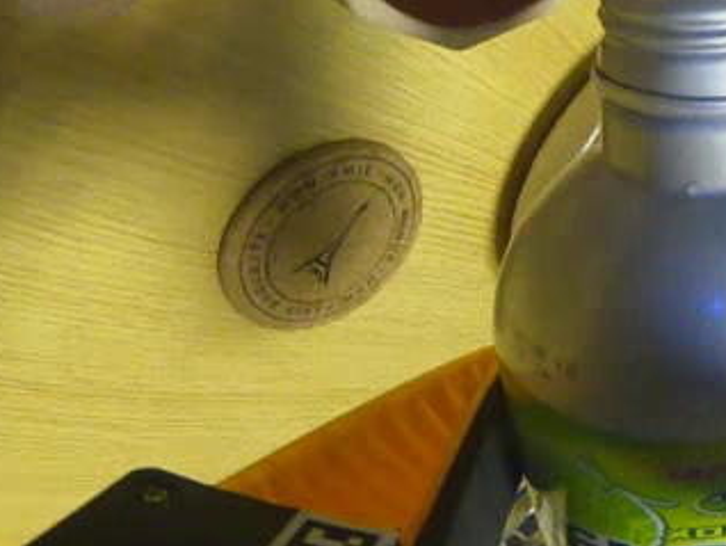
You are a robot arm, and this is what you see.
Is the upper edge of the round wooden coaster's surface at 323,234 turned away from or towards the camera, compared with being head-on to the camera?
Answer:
towards the camera
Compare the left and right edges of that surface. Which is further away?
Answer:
the right edge
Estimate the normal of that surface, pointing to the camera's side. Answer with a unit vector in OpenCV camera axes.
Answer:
x=0.60, y=0.50, z=-0.62
